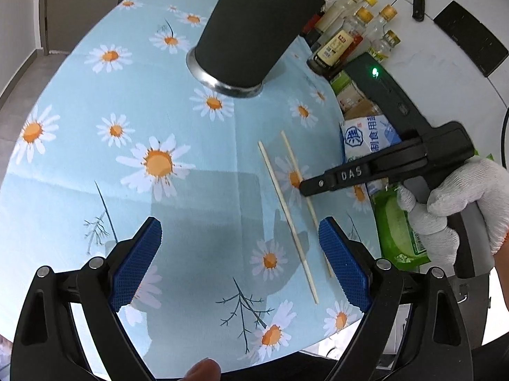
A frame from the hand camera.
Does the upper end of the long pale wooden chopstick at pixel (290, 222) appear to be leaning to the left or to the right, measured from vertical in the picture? left
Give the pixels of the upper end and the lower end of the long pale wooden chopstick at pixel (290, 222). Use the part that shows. (259, 140) and (318, 303)
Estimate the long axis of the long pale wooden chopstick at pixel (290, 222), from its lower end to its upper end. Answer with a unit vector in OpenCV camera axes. [-0.32, -0.92, 0.20]
